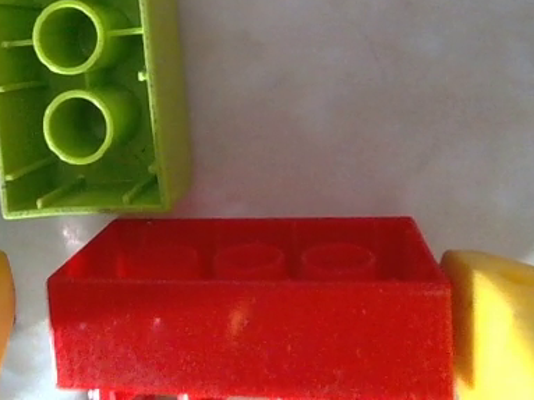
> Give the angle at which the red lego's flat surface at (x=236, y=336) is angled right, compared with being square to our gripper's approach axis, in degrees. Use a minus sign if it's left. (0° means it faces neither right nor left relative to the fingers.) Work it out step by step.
Normal (right, down, forward): x=-0.07, y=0.21, z=-0.98
Fingers: x=-0.07, y=-0.63, z=0.77
Result: -10
